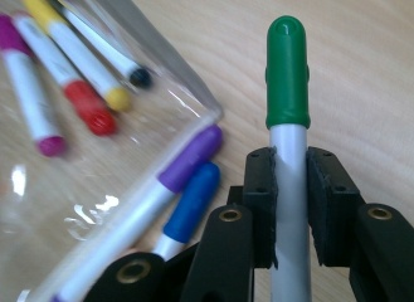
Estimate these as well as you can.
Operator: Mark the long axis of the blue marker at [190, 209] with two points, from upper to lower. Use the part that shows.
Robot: [214, 164] and [163, 258]
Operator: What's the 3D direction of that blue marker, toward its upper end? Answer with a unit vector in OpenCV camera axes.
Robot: (0.48, -0.87, 0.12)
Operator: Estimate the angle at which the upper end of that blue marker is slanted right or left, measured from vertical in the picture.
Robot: right by 28 deg
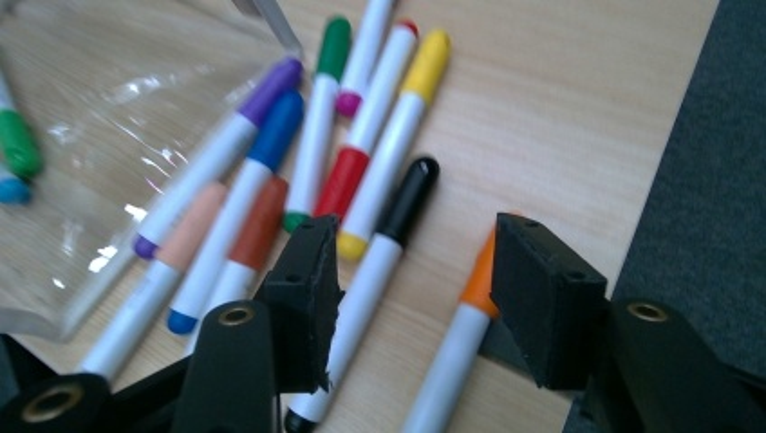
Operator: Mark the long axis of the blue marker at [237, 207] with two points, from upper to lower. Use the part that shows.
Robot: [298, 92] and [172, 332]
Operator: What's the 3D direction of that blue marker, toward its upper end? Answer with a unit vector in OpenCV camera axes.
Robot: (0.36, -0.89, 0.29)
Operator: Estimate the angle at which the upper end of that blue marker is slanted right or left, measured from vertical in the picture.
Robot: right by 28 deg
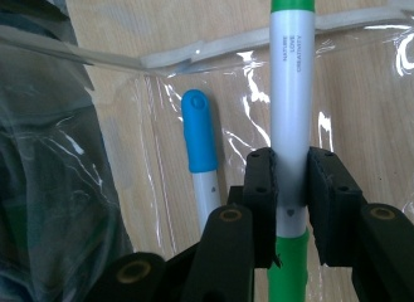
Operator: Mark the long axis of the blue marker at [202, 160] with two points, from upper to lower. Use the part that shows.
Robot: [194, 90] and [209, 230]
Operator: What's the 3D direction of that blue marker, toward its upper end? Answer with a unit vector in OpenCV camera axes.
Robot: (-0.10, -0.99, -0.13)
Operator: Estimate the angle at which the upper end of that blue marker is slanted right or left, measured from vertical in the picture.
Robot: left by 6 deg
